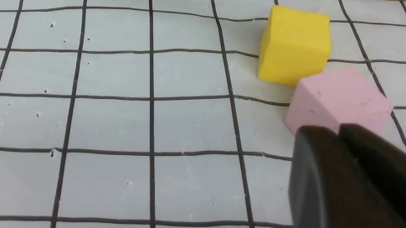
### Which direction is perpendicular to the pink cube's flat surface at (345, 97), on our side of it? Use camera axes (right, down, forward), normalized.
[0.14, -0.63, -0.76]

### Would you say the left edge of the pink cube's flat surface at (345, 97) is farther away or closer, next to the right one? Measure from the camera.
Closer.

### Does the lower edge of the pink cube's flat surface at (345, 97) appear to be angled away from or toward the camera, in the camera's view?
Toward the camera.

